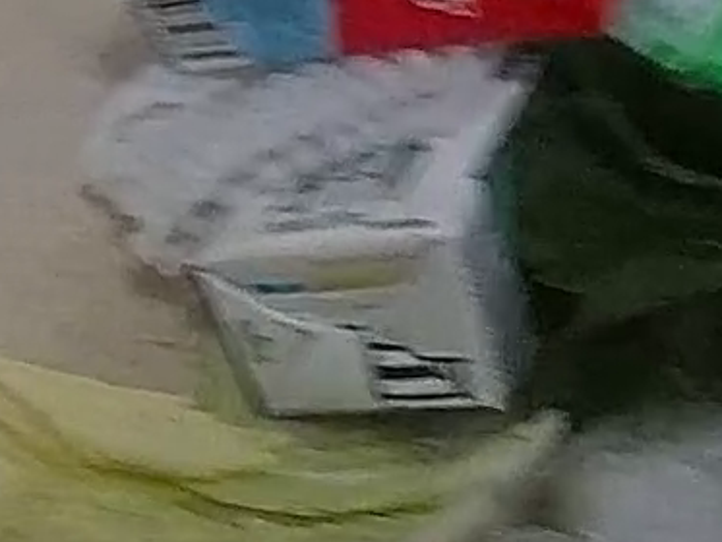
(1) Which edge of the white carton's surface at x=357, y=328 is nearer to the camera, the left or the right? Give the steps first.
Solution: Normal (right, down, forward): x=-0.36, y=0.51, z=-0.78
Result: The right edge.
